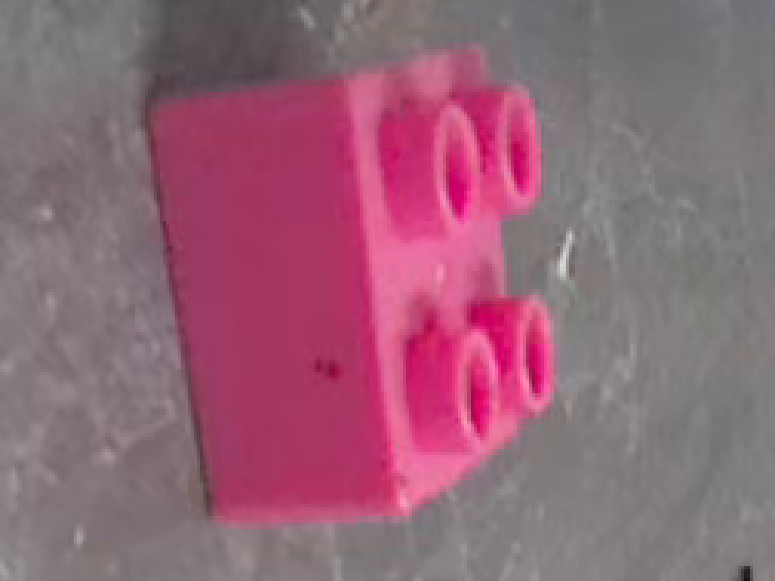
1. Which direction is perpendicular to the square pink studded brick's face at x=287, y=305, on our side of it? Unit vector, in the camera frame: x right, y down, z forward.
[-0.33, 0.14, -0.93]
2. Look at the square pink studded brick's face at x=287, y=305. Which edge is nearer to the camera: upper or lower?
Upper.
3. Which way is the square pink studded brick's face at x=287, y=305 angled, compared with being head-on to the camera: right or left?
Left.
